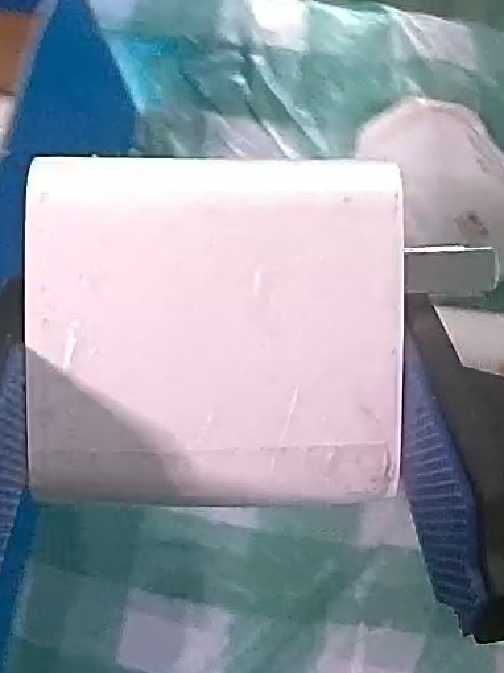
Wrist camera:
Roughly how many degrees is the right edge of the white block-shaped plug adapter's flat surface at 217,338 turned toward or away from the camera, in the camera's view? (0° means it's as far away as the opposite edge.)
0 deg
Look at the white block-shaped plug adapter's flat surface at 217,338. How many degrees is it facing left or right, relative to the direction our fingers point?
0 deg
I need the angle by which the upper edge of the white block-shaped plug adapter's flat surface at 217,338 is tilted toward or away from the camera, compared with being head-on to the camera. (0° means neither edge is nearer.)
Toward by 5 deg
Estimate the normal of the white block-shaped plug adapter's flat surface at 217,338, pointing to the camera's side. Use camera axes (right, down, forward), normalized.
[0.05, 0.08, -1.00]
